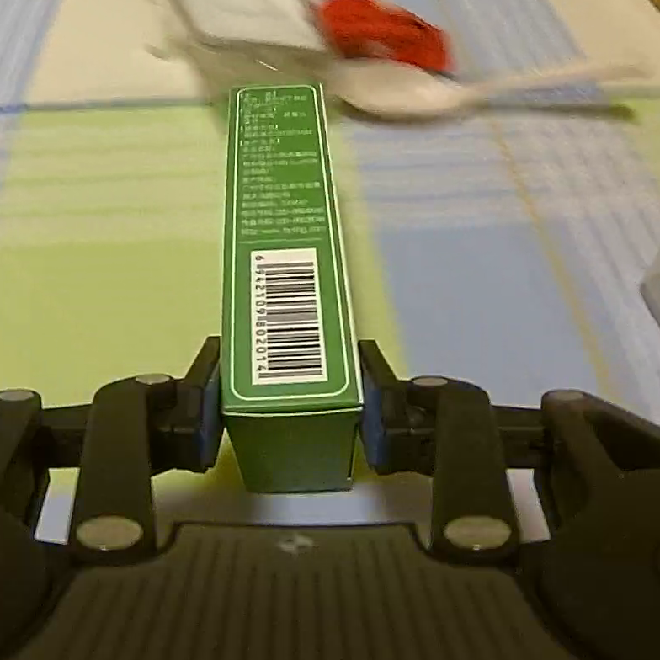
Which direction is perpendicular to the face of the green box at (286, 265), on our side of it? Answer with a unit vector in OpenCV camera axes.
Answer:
[0.00, -0.52, -0.85]
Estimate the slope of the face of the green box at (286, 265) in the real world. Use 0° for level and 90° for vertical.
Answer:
7°.
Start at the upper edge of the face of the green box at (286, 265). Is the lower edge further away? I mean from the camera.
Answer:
Nope.
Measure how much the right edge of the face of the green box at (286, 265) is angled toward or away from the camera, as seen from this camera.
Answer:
4° toward.
